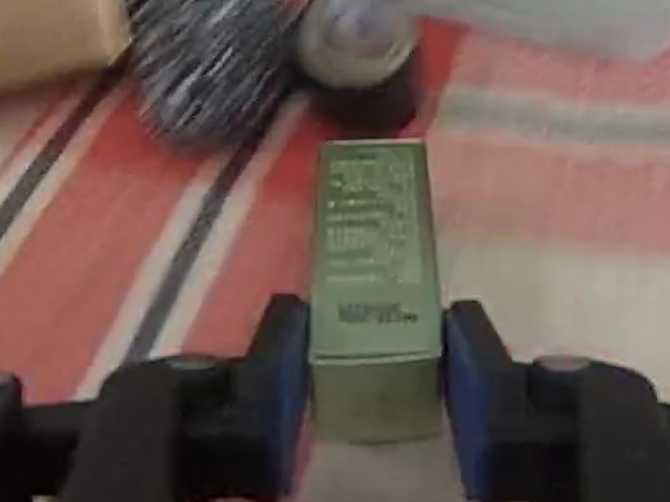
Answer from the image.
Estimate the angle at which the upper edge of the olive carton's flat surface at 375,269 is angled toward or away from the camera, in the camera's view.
away by 45 deg
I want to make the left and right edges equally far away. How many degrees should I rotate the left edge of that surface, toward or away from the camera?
turn it toward the camera by 6 deg
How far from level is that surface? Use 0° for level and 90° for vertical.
5 deg
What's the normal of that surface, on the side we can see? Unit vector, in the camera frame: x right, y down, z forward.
(-0.10, -0.72, -0.69)
